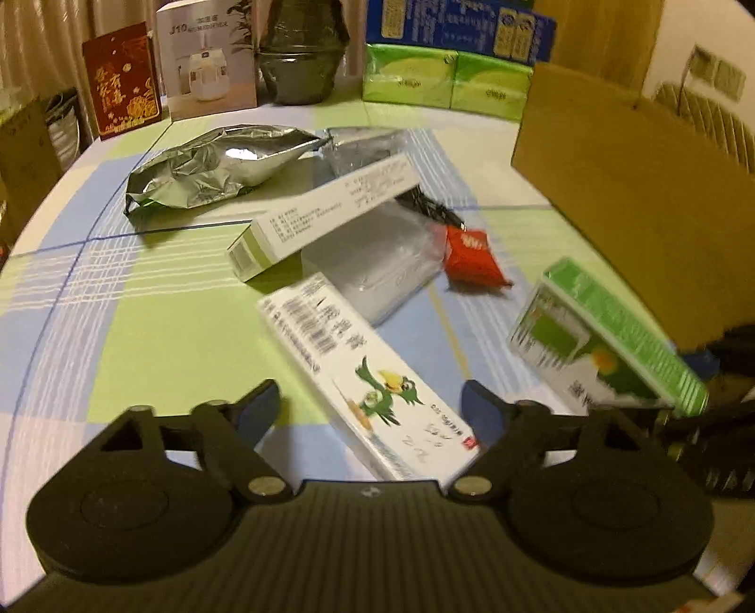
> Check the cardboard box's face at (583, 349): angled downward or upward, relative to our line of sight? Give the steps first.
Normal (right, down, forward): x=-0.83, y=0.38, z=-0.41
Result: downward
